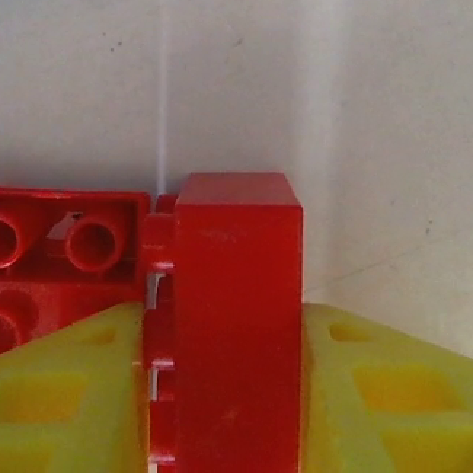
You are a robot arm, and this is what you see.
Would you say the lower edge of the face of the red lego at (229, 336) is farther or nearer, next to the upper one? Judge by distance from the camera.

farther

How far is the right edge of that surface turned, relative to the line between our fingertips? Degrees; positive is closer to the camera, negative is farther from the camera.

1

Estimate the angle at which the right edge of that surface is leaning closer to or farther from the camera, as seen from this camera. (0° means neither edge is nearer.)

closer to the camera by 1°

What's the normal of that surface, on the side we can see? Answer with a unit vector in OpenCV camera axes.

(0.00, 0.24, -0.97)

